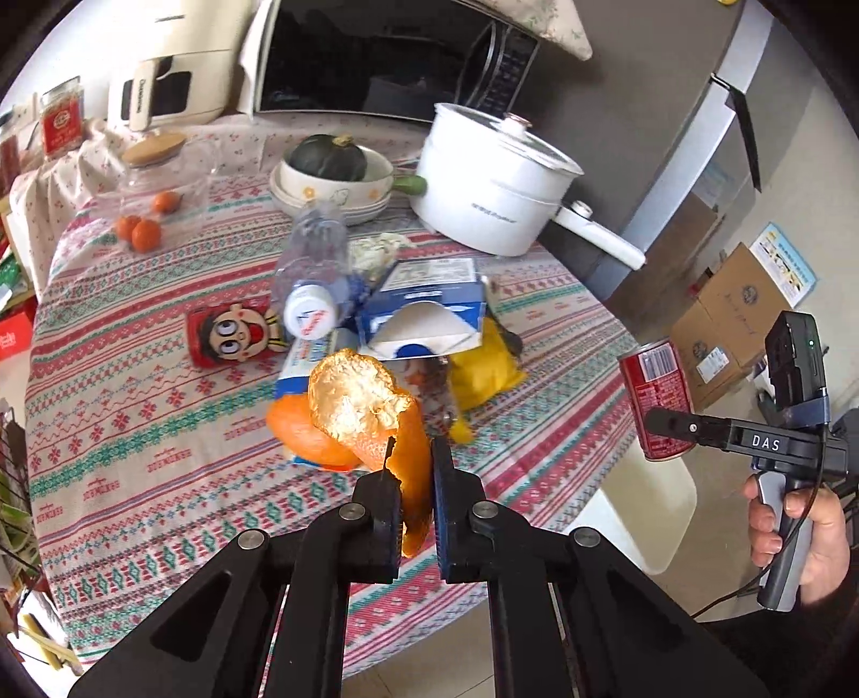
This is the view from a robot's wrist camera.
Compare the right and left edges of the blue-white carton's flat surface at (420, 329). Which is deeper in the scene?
left
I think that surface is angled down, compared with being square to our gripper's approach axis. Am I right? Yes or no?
no
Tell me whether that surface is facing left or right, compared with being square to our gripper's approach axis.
left
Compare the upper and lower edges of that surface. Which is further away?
upper
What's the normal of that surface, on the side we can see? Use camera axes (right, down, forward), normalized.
[-0.20, -0.46, -0.86]
